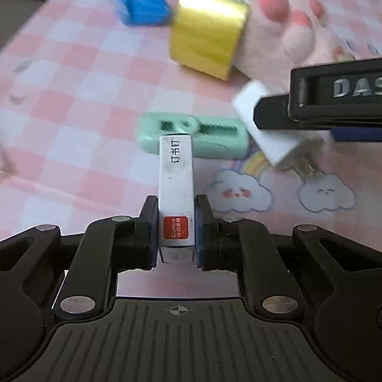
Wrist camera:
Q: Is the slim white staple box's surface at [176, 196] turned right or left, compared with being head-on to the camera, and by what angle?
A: left by 2 deg
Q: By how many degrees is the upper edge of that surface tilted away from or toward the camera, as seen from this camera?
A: away from the camera by 32 deg
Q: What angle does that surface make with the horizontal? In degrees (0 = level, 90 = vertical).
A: 11 deg
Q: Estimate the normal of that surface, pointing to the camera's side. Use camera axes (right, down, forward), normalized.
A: [0.00, -0.54, -0.84]
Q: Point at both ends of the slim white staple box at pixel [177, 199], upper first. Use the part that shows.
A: [175, 132] and [179, 265]
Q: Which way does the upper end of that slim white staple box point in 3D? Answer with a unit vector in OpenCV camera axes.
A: [-0.04, -0.84, 0.54]
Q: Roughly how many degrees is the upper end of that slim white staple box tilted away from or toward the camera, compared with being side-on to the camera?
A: away from the camera by 33 deg
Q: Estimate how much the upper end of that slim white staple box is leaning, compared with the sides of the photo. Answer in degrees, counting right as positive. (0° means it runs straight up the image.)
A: -1
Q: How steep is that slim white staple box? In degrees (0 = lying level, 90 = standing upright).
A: 6 deg
